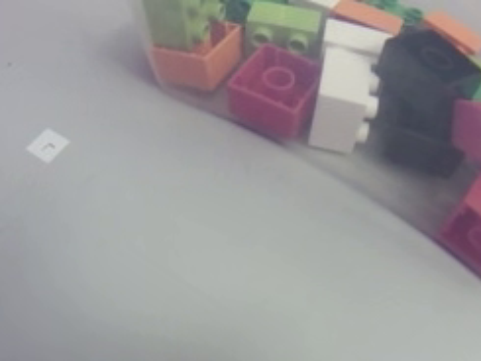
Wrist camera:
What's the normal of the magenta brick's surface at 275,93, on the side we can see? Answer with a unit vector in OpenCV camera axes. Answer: (-0.57, 0.71, -0.41)
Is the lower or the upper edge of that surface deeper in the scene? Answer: The lower edge
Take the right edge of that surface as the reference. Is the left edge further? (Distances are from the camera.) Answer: Yes
